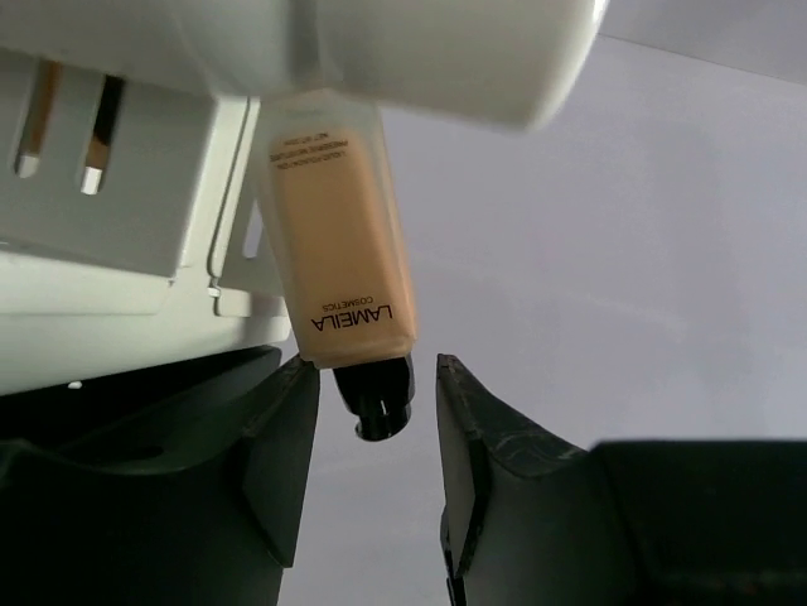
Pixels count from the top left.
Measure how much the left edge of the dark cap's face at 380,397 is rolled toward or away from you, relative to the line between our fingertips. toward me by 12°
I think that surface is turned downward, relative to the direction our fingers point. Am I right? nope
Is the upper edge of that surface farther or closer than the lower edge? closer
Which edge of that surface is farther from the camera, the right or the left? the right edge
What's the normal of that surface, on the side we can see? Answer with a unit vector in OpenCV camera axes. [0.21, 0.39, -0.90]
